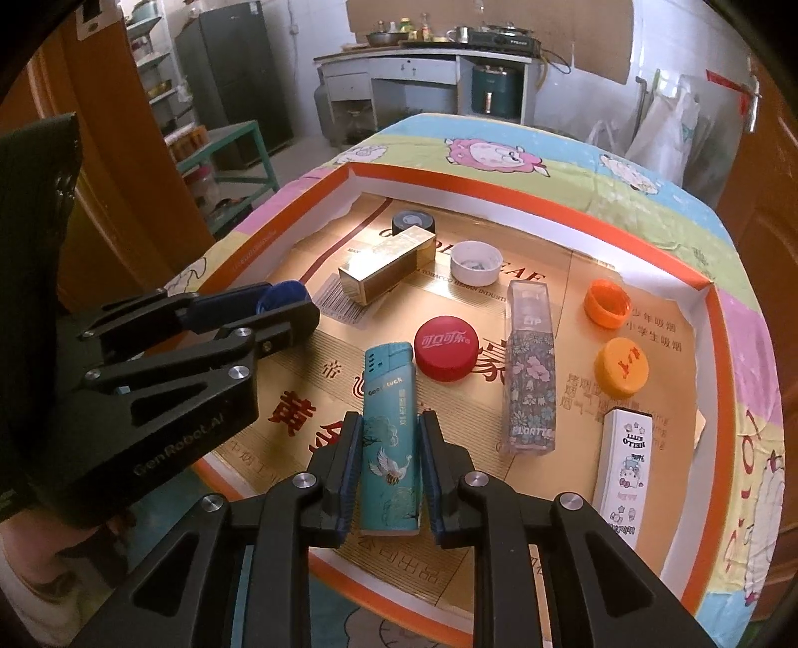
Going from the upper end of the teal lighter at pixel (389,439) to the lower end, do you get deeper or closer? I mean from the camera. Closer
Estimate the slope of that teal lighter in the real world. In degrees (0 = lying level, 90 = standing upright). 5 deg
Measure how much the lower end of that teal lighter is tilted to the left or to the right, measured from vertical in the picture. 0 deg
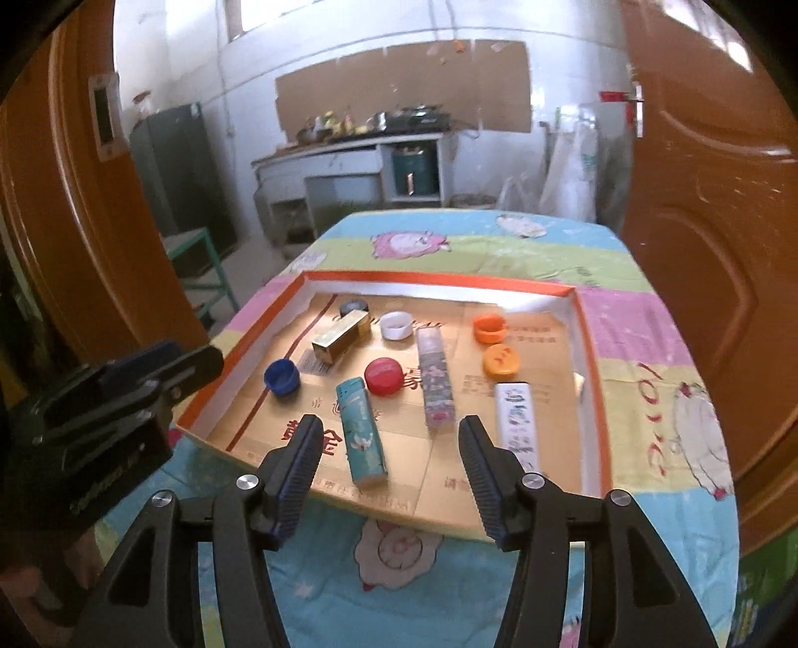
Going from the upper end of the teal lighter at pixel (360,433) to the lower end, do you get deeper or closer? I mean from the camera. Closer
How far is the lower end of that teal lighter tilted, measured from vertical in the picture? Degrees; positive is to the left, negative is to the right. -13
